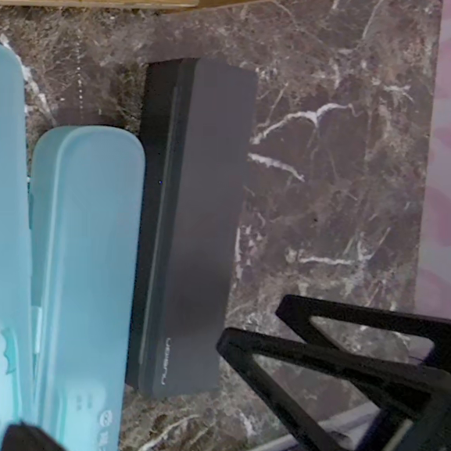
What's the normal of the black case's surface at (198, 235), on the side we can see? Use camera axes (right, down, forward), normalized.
(0.90, 0.14, -0.41)
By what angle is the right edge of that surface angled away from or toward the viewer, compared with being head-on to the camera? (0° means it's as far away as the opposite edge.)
away by 64 deg
